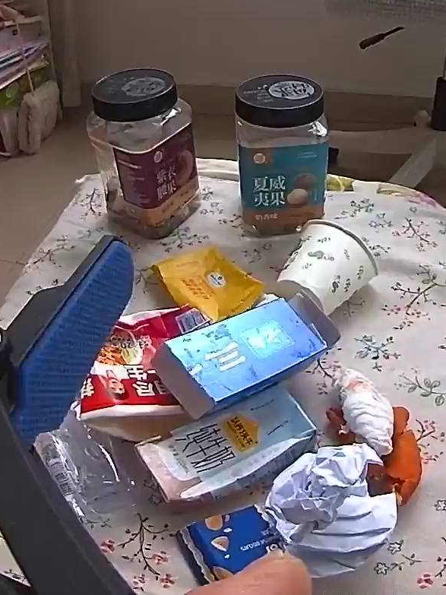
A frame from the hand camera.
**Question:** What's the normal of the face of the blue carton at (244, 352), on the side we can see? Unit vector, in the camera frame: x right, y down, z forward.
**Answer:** (0.18, -0.65, -0.74)

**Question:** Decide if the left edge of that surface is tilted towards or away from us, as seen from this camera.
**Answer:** towards

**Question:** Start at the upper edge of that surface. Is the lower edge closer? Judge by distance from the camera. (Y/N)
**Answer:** Y

